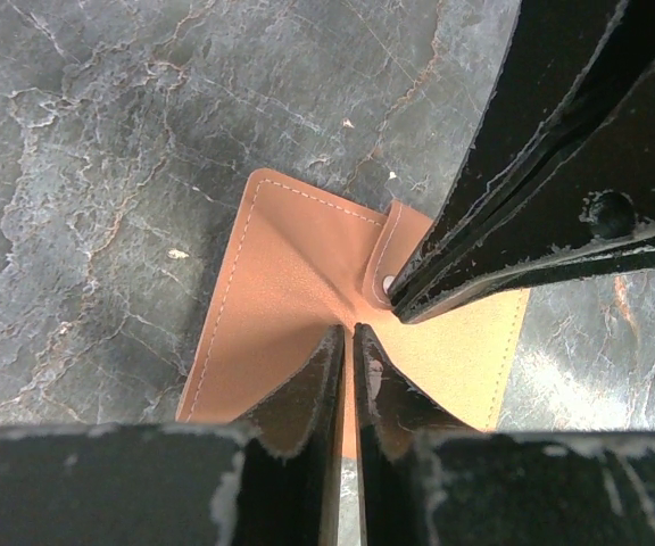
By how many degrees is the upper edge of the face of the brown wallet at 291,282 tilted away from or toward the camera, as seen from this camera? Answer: 3° away from the camera
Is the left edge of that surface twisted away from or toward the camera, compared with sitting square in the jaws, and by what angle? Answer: 19° toward the camera
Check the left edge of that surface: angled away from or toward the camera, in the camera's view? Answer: toward the camera
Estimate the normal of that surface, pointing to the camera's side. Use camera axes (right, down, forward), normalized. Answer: x=0.27, y=-0.08, z=-0.96
